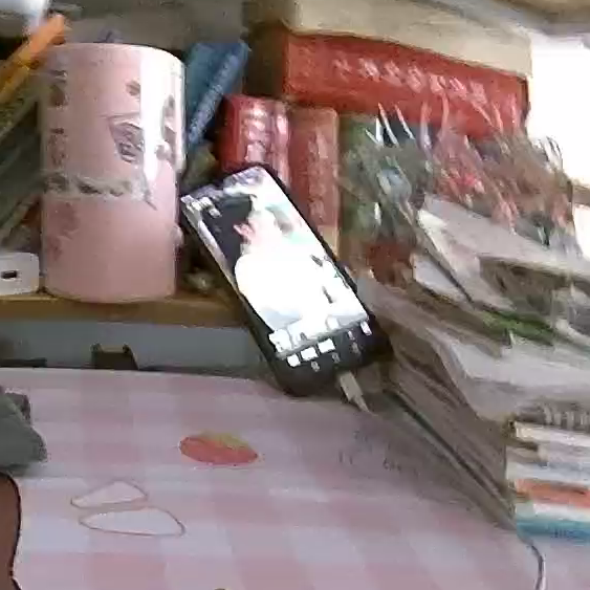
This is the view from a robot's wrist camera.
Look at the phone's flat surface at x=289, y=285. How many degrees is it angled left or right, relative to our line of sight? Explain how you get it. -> Normal (right, down, forward): [0.03, -0.47, -0.88]
Result: 2° right
